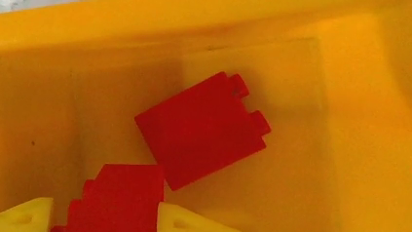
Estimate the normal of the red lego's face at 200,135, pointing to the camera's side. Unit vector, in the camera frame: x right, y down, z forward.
[-0.02, 0.12, -0.99]

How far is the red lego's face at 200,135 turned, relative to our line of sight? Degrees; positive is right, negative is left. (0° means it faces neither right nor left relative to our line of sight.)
-2

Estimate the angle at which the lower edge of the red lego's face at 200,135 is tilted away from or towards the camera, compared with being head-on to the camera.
Away from the camera by 10 degrees

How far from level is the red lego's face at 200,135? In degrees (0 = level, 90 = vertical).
5 degrees

